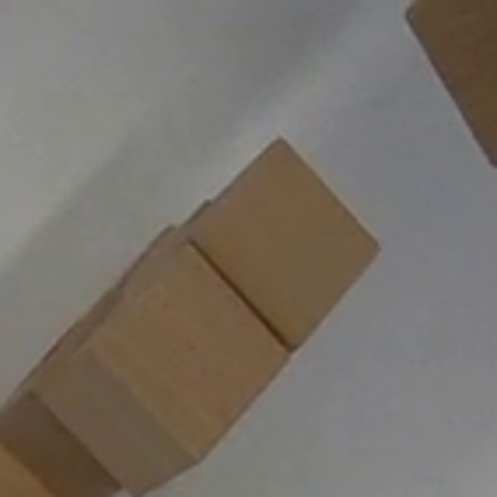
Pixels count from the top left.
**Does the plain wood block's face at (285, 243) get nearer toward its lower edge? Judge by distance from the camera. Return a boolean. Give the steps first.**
Normal (right, down, forward): [0.49, -0.39, -0.78]
Result: True

